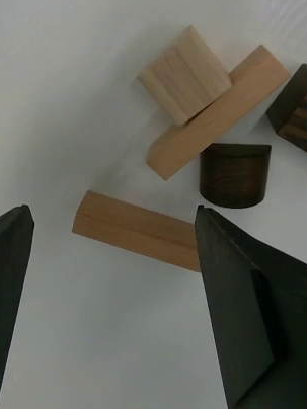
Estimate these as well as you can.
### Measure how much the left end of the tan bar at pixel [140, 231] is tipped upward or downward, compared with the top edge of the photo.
Upward by 20 degrees.

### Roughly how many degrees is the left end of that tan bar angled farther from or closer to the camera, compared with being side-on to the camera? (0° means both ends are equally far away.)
Closer to the camera by 1 degree.

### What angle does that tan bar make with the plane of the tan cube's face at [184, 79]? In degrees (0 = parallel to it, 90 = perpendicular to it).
2 degrees.

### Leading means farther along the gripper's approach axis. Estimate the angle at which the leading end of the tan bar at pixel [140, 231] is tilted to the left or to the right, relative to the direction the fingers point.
To the left by 72 degrees.

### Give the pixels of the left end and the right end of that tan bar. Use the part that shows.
[78, 209] and [204, 254]

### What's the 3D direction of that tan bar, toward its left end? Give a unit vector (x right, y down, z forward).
x=-0.94, y=-0.33, z=-0.03

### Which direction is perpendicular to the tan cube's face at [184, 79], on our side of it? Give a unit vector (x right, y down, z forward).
x=-0.10, y=0.50, z=-0.86

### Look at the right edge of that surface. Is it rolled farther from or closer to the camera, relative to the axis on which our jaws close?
Closer to the camera.

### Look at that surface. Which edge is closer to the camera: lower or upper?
The upper edge.

